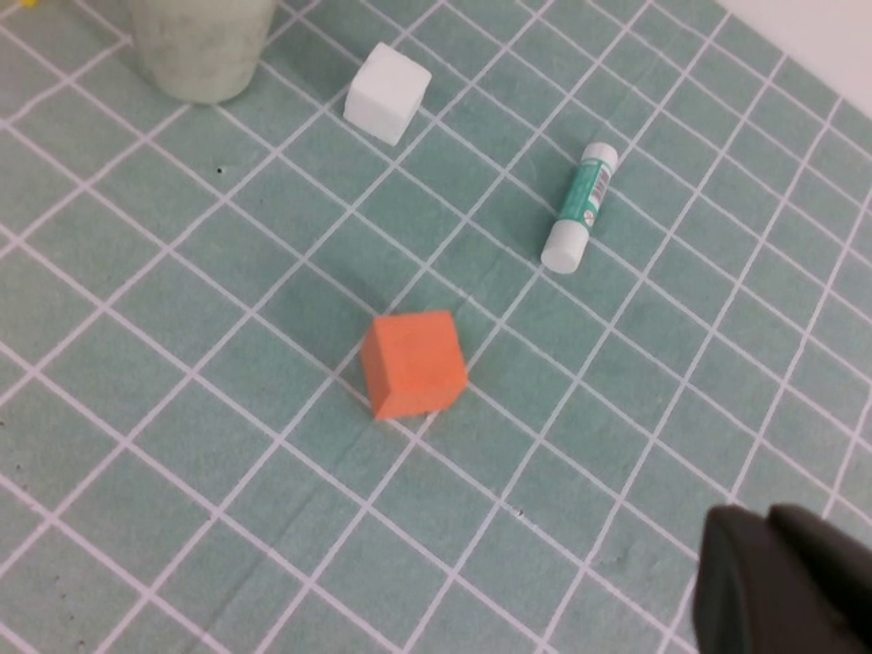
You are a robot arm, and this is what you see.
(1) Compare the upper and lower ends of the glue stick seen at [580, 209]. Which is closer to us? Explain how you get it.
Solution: Ends: upper [605, 143]; lower [556, 272]
Axis, lower to upper (right, down, forward): x=0.36, y=-0.78, z=0.51
Result: lower
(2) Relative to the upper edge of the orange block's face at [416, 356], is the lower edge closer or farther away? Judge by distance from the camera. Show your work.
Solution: Normal (right, down, forward): x=0.30, y=-0.39, z=-0.87
Result: closer
